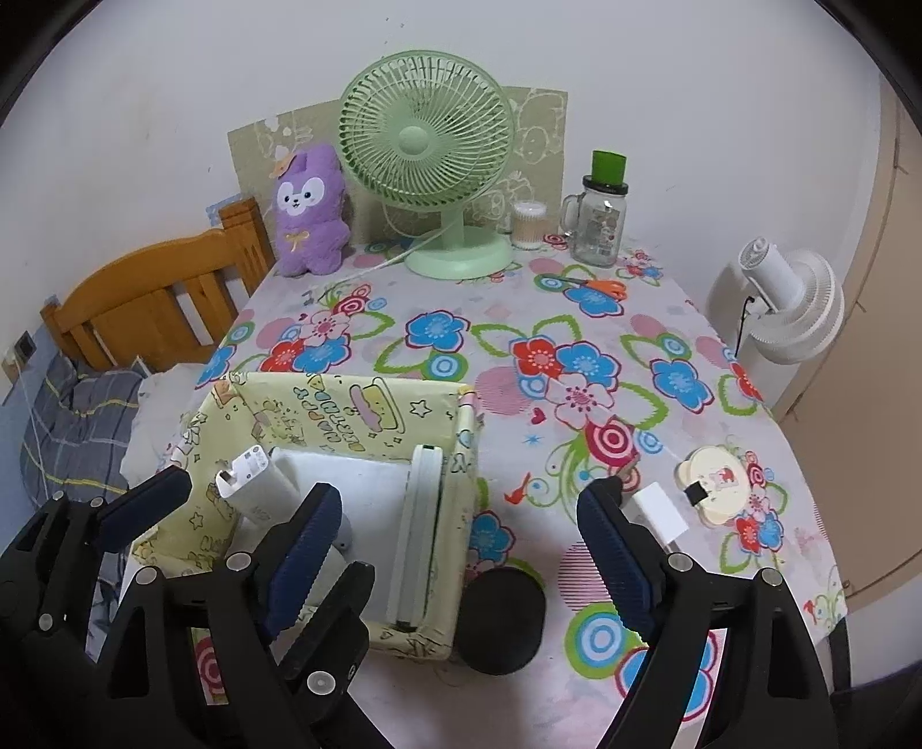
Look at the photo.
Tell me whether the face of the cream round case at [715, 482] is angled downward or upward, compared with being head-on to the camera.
Upward.
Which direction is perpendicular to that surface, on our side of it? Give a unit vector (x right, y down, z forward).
x=-0.05, y=-0.72, z=-0.70
